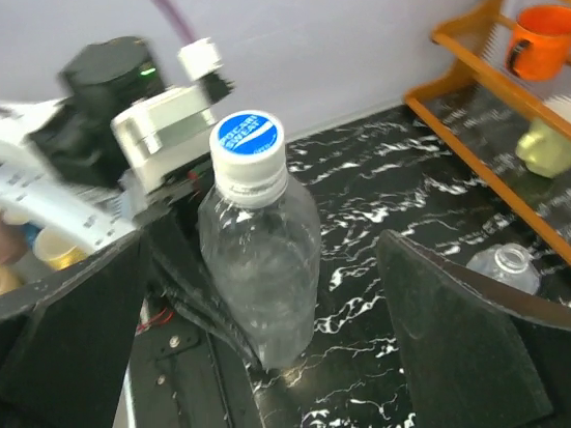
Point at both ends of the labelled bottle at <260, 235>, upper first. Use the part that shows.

<238, 112> and <284, 366>

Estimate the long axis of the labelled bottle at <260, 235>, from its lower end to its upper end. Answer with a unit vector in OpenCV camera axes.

(-0.08, -0.69, -0.71)

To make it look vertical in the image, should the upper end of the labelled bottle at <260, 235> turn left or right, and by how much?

Turn it right by 10 degrees

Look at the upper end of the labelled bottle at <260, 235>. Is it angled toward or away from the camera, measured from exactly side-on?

Toward

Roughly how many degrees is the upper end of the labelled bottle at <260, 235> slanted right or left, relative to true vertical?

Right by 3 degrees

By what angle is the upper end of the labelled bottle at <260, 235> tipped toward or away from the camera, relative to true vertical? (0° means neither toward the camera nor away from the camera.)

Away by 8 degrees

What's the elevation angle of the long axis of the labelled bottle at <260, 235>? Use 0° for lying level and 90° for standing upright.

81 degrees

